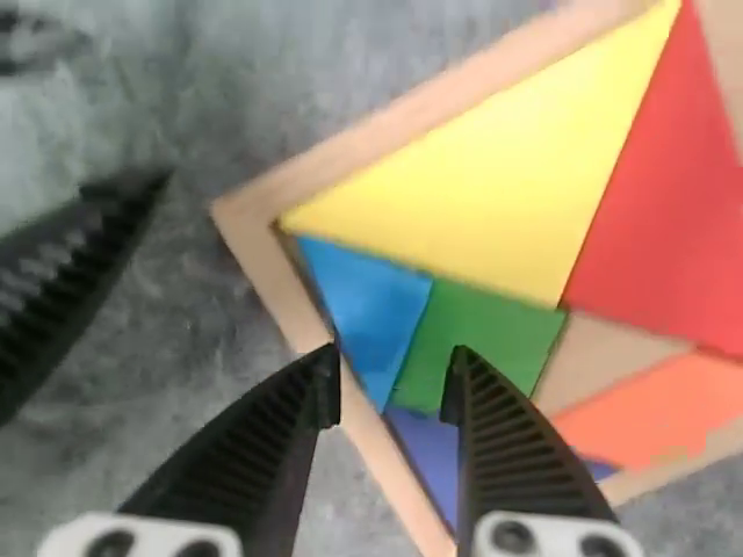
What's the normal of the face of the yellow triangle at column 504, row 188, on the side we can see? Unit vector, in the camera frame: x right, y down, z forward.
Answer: x=-0.04, y=0.27, z=-0.96
